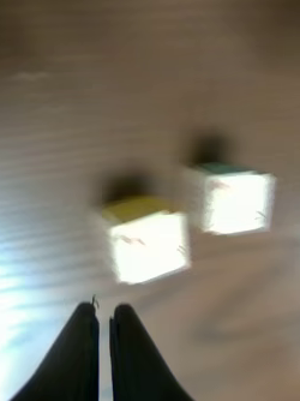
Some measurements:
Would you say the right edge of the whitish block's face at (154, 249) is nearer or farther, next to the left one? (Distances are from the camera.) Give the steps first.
Normal (right, down, forward): (0.44, 0.28, -0.85)
Result: Farther.
